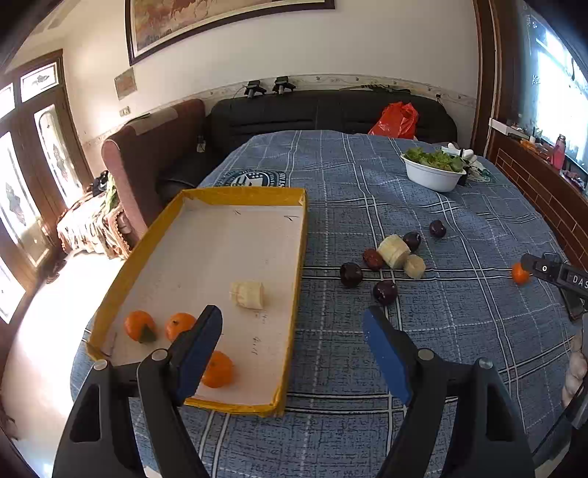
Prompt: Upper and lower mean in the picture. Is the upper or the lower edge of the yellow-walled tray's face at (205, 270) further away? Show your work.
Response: Normal (right, down, forward): x=-0.01, y=-0.75, z=-0.66
Result: Upper.

